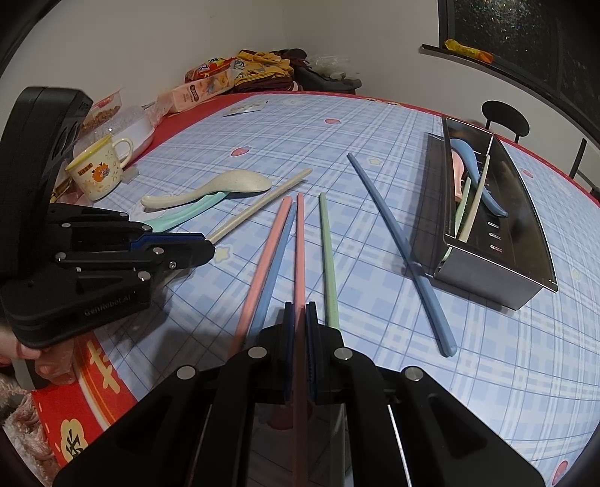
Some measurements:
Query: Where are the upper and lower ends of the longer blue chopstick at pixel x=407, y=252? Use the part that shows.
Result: x=348, y=153 and x=450, y=356
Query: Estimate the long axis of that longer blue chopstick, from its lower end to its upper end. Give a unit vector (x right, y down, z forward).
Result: [-0.13, -0.73, 0.67]
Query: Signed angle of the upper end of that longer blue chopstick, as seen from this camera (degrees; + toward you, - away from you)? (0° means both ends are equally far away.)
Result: -40
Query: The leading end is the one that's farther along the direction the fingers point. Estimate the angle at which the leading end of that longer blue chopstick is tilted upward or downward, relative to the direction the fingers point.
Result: 34 deg up
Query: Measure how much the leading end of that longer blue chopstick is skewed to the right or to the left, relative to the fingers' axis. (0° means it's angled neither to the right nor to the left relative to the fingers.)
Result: 9 deg left
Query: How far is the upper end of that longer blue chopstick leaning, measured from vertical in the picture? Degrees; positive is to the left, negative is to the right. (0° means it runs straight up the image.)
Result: 27
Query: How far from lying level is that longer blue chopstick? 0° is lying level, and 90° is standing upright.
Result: 1 deg
